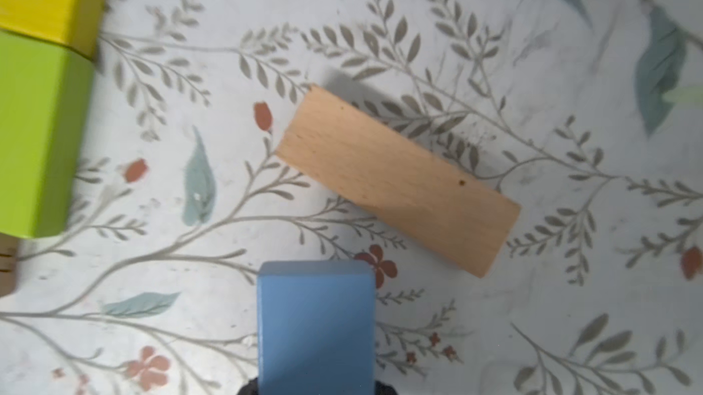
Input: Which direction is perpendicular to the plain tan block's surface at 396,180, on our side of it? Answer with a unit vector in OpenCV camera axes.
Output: [0.04, 0.01, -1.00]
